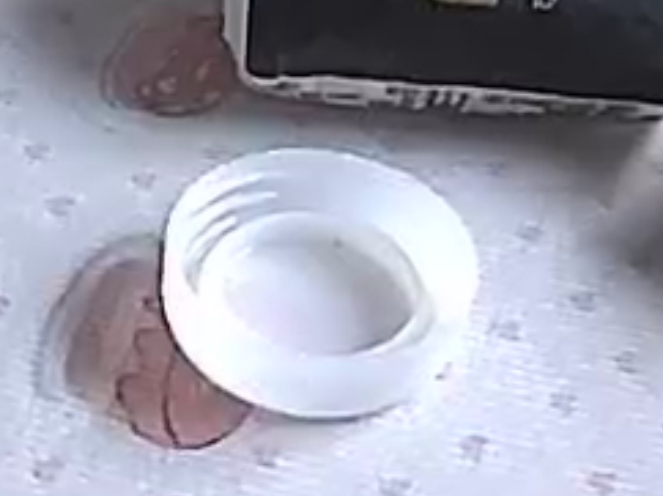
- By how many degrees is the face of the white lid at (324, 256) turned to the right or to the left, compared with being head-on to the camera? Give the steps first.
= Normal (right, down, forward): (0.05, -0.69, -0.72)
Result: 4 degrees to the right
